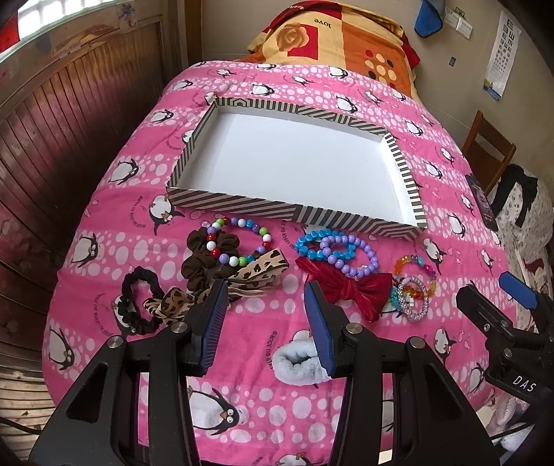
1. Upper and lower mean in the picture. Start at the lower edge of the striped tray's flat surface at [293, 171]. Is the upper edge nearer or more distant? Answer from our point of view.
More distant
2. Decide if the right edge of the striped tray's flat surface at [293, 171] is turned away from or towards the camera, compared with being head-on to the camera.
Away
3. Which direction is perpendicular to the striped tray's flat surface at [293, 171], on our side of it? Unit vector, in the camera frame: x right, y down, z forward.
x=0.14, y=-0.47, z=-0.87
